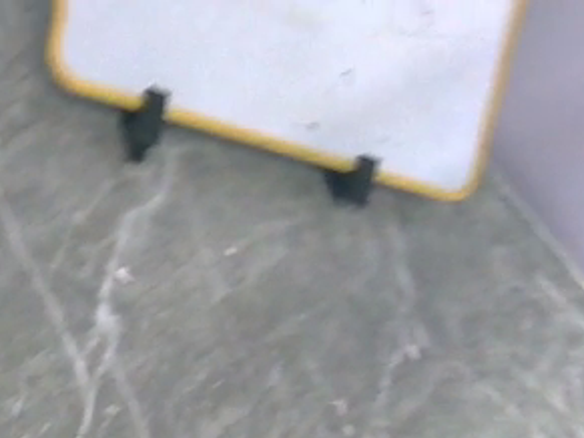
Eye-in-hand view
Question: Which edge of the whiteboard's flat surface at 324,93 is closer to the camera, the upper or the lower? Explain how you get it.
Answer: Normal (right, down, forward): [0.46, -0.08, -0.89]
Result: Lower.

